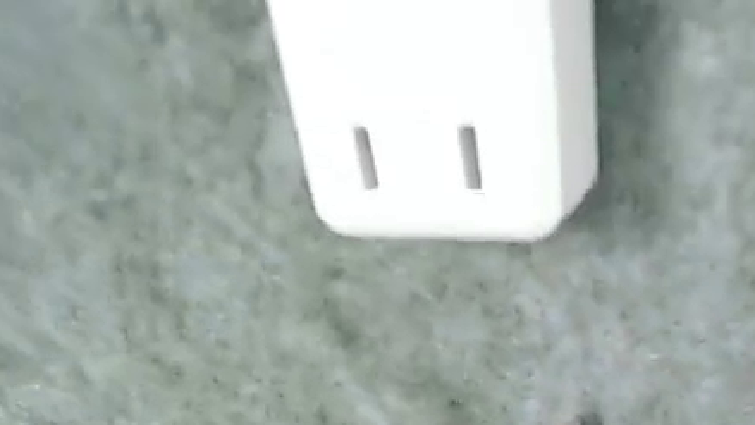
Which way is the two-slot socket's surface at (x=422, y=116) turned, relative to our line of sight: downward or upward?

down

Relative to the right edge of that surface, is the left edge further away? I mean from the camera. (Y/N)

Y

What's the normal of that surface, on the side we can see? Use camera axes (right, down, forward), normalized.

(-0.39, 0.27, -0.88)

